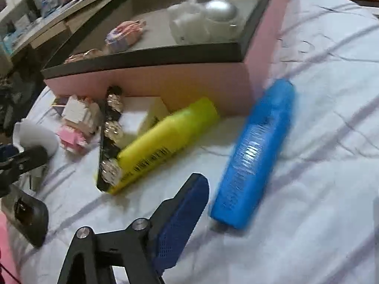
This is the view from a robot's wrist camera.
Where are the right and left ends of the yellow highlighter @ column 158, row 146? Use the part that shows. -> column 213, row 104 and column 106, row 190
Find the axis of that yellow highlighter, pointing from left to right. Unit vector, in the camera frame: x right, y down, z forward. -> [0.80, -0.60, -0.06]
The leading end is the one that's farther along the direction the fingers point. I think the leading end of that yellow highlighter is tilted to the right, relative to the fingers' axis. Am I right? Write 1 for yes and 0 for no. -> 1
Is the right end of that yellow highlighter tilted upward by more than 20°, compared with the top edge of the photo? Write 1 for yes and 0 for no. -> 1
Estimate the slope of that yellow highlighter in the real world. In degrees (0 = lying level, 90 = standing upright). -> 4°
